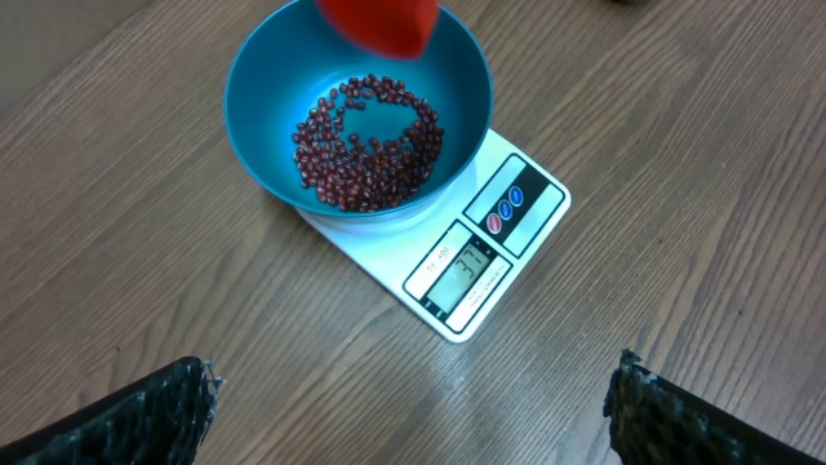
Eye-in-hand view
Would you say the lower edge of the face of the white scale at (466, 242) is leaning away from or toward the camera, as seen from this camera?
toward
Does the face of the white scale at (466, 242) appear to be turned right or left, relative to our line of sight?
right
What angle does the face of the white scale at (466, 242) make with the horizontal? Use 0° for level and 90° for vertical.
6°
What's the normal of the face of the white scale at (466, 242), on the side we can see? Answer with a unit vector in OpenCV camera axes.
x=0.07, y=-0.22, z=-0.97
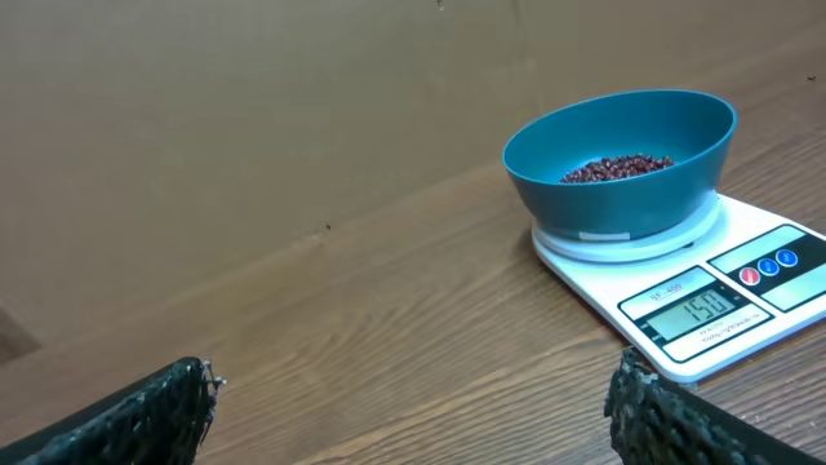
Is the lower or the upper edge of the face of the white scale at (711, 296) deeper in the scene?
upper
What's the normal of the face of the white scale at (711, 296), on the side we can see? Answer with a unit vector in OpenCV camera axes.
x=-0.31, y=-0.77, z=-0.57
